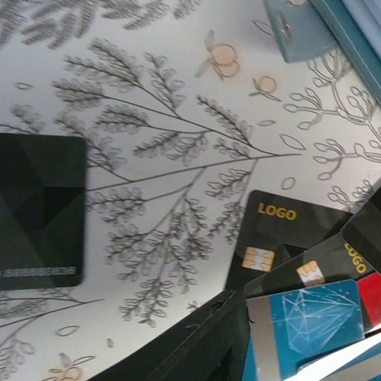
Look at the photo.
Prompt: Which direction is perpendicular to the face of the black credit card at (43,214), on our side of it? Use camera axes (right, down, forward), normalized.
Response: x=-0.13, y=0.01, z=-0.99

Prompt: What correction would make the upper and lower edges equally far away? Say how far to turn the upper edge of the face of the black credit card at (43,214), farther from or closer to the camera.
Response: turn it farther from the camera by 4 degrees

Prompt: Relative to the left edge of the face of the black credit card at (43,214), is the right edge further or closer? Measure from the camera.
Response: closer

